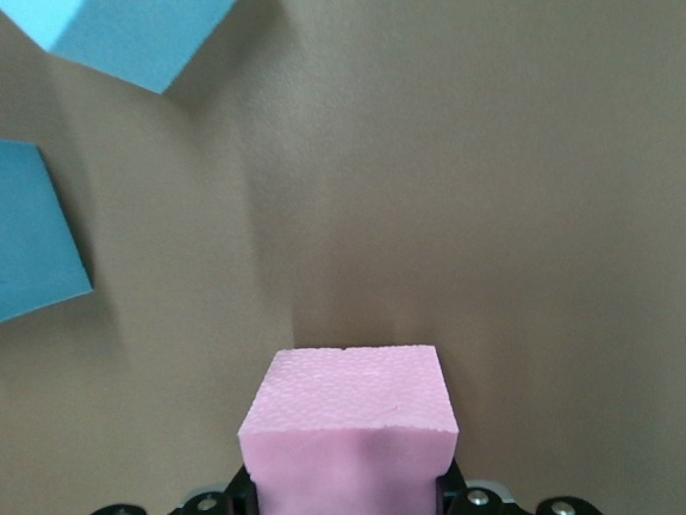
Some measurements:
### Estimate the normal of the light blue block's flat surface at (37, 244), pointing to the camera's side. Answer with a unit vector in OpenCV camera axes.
(0.96, -0.22, -0.18)

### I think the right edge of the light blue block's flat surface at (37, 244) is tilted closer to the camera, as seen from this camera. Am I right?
no

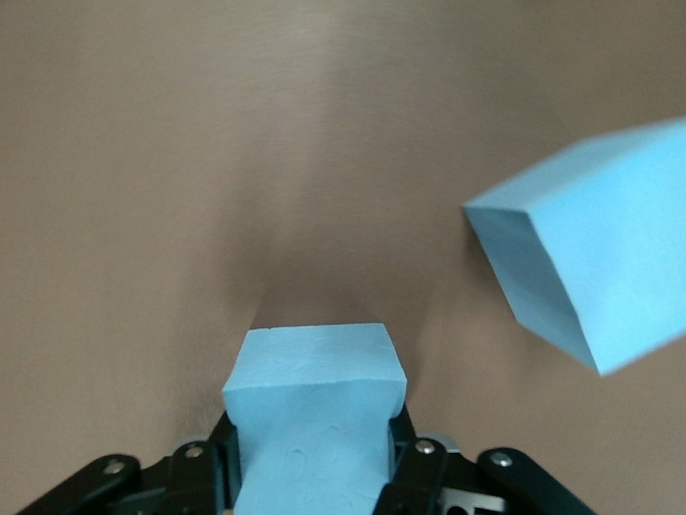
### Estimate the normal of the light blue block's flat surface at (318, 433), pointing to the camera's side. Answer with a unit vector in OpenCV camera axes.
(0.05, 0.12, -0.99)

